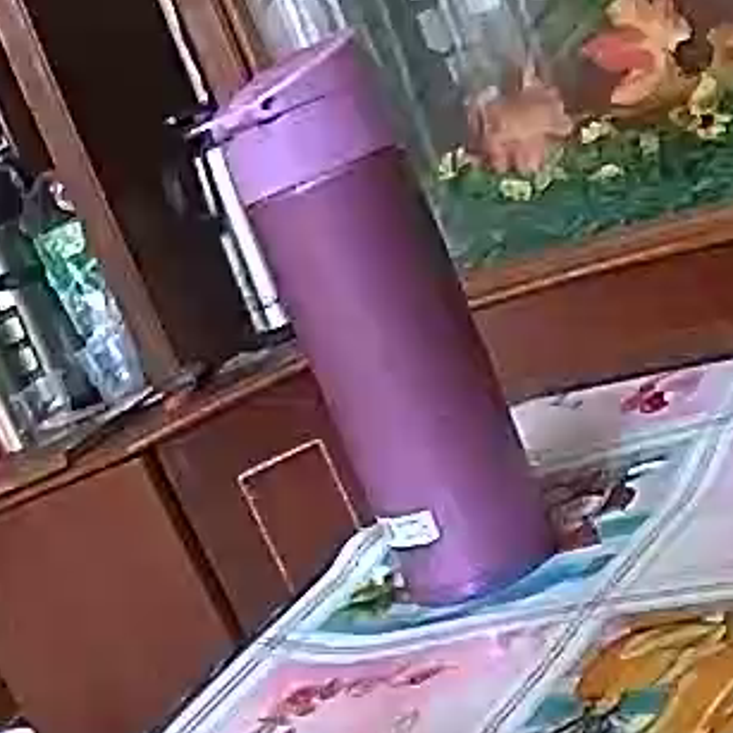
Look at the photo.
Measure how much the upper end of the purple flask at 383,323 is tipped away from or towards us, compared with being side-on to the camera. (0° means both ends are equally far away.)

7 deg towards us

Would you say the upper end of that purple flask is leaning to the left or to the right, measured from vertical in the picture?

To the left

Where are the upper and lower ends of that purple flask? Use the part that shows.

271,63 and 498,587

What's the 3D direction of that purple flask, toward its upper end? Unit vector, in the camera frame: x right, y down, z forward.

[-0.41, -0.90, -0.15]

